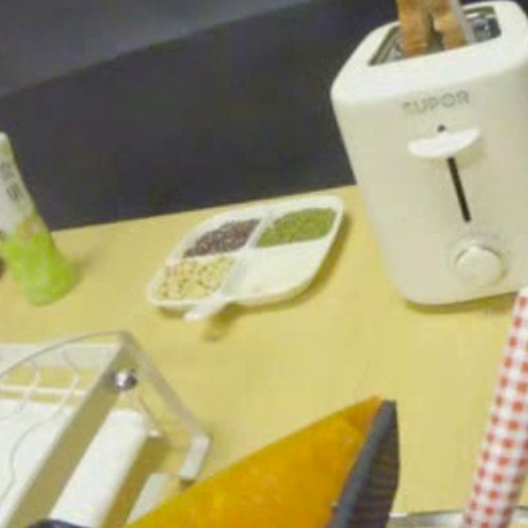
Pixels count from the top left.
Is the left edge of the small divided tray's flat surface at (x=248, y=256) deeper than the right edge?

Yes

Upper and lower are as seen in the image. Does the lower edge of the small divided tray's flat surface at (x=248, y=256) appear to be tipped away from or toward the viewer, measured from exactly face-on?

Toward

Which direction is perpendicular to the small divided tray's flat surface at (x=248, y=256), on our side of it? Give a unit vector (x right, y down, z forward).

[-0.39, -0.79, -0.47]

